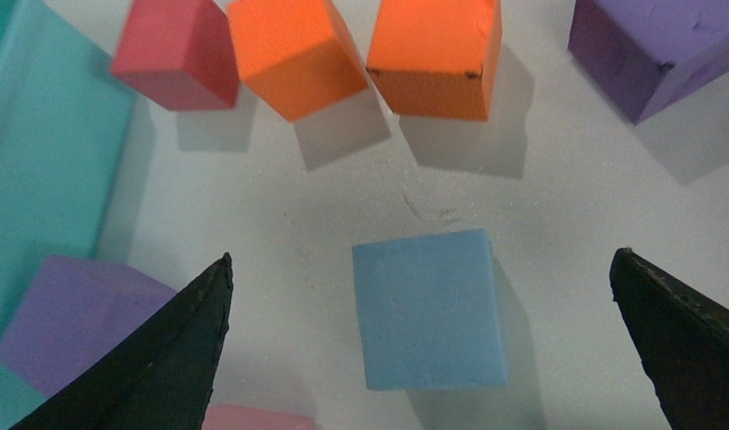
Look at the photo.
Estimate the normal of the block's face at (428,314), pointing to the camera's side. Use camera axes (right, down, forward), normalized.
x=-0.30, y=-0.21, z=-0.93
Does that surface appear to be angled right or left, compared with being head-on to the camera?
left
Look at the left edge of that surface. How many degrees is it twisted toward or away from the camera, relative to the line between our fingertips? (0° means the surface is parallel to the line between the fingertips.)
18° away
